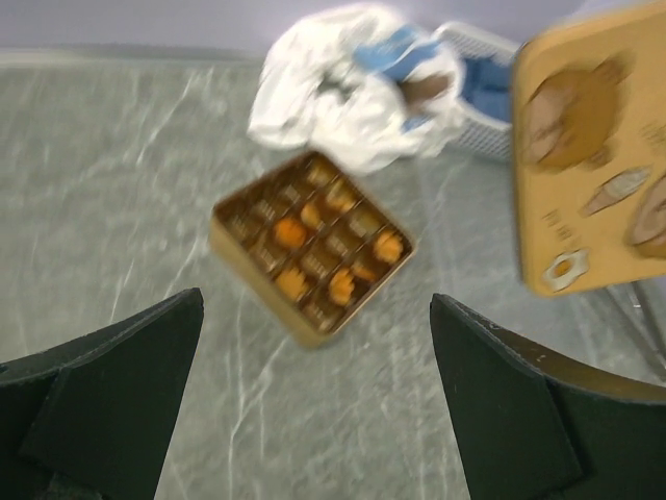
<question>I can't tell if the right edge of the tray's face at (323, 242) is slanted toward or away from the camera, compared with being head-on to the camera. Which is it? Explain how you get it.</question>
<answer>Normal (right, down, forward): (0.30, -0.44, -0.85)
Result: away</answer>
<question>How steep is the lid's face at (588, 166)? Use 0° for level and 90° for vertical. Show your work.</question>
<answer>Normal (right, down, forward): (-0.01, 0.58, -0.82)
Up: (0.33, -0.45, -0.83)
Result: 66 deg</answer>
